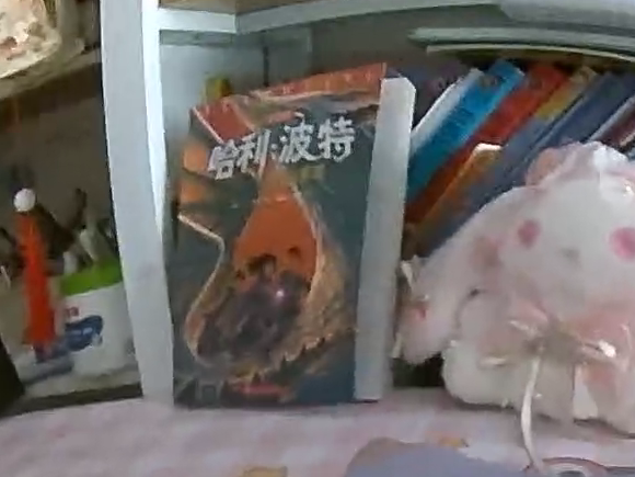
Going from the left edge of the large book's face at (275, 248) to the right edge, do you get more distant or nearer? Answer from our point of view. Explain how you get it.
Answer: Normal (right, down, forward): (-0.59, -0.10, -0.80)
Result: nearer
